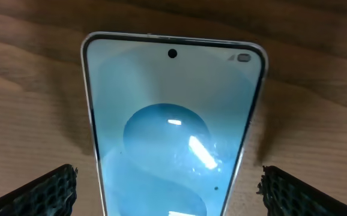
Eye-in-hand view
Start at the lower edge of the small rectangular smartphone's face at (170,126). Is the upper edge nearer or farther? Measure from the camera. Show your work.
Normal (right, down, forward): [-0.03, 0.43, -0.90]
Result: Nearer.

